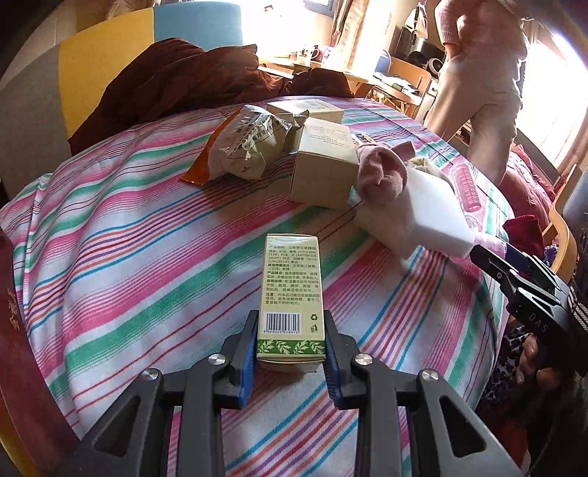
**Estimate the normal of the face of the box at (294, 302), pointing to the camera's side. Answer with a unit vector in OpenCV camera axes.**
[0.08, -0.65, -0.76]

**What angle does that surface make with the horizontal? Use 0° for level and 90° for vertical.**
5 deg.

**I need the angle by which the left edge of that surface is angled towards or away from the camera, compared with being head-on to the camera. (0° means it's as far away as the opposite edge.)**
5 deg towards.

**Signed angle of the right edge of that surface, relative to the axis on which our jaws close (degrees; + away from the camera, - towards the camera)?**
3

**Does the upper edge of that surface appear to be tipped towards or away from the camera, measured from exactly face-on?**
Away.

